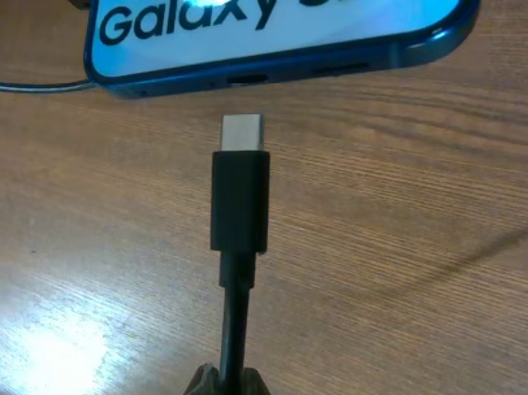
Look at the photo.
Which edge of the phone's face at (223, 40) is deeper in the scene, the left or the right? the left edge
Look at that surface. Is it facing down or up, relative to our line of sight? up
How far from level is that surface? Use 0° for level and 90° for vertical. 3 degrees
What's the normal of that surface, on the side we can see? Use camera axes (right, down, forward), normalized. x=-0.33, y=-0.19, z=-0.93
